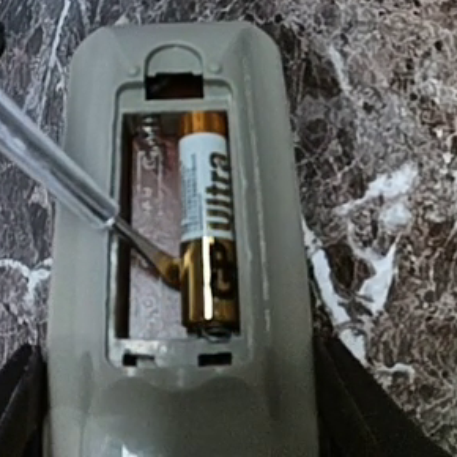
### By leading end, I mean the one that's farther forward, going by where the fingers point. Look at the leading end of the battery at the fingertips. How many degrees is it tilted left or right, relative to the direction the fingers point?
right by 1 deg

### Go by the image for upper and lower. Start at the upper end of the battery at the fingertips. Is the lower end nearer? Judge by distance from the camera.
yes

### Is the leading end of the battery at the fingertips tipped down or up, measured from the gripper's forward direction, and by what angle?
up by 30 deg

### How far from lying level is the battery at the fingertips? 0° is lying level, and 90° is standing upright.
13 deg

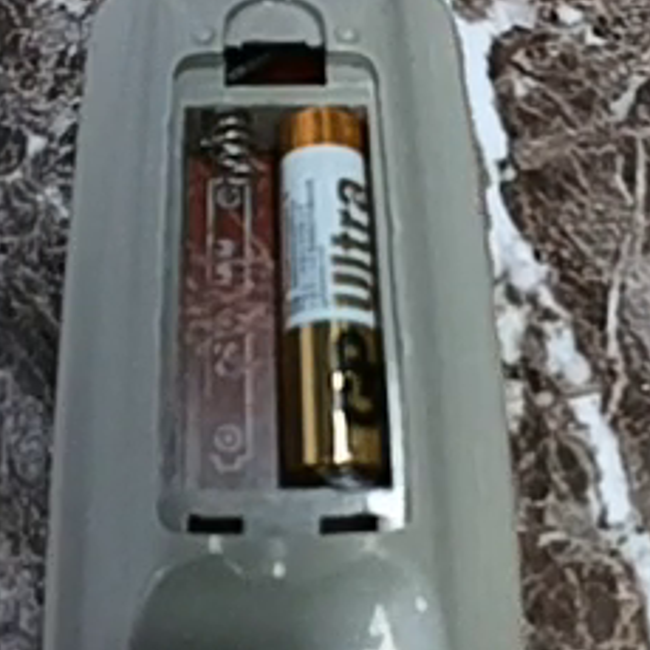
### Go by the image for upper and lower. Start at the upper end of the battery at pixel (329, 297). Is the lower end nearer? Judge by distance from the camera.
yes

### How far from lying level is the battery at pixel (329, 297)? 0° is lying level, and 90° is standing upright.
11 deg

